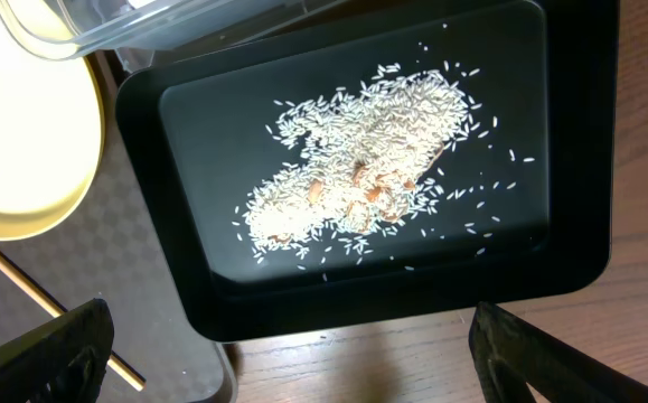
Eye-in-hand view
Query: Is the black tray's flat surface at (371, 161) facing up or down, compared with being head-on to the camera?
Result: down
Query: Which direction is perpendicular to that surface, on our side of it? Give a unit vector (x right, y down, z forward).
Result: x=0.02, y=0.31, z=-0.95
